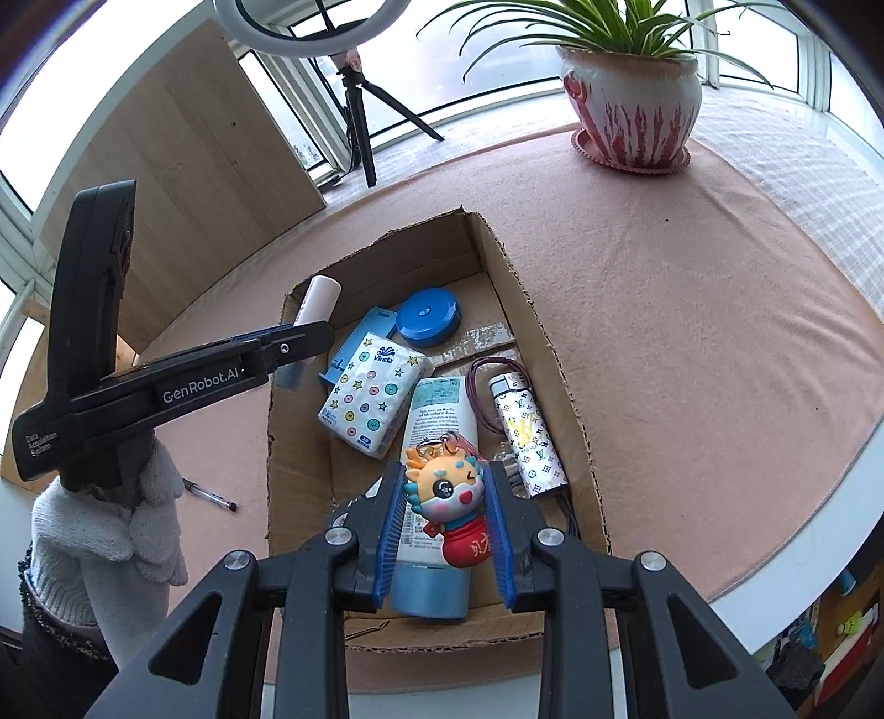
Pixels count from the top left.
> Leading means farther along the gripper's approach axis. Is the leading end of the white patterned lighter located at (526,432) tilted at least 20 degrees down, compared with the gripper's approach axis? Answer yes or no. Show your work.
Ends: upper (502,373); lower (549,492)
Axis, lower to upper (right, down, forward): [-0.21, -0.72, 0.66]
Fingers: [0.00, -0.19, 0.98]
Result: No.
